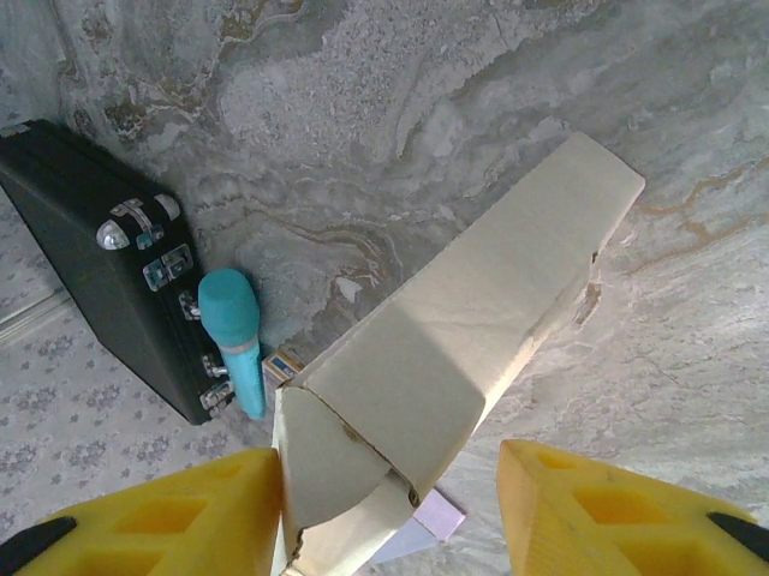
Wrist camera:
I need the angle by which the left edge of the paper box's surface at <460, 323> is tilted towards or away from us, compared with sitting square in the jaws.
15 degrees towards
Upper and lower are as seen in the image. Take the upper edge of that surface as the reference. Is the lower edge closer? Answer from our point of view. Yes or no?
yes
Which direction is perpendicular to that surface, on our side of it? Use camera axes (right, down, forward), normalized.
x=0.24, y=-0.53, z=-0.81
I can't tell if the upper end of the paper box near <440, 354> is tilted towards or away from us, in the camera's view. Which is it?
away
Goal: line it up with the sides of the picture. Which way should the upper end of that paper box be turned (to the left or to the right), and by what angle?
turn it 39 degrees left
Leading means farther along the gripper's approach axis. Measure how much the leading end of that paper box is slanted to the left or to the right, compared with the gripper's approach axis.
40 degrees right
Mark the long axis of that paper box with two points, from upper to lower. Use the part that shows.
<604, 148> and <268, 568>
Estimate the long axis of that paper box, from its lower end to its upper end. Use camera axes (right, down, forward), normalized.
x=0.60, y=-0.60, z=0.52
